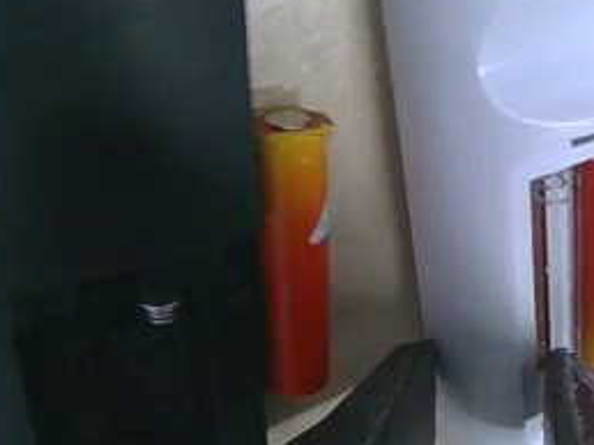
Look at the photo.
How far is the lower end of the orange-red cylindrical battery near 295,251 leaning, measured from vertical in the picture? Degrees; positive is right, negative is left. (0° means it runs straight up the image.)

2

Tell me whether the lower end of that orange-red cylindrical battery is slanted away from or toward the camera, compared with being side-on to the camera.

Away from the camera.

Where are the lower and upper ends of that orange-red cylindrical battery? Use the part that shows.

300,397 and 291,107

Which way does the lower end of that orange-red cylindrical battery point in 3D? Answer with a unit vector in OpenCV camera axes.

x=0.02, y=0.86, z=0.51

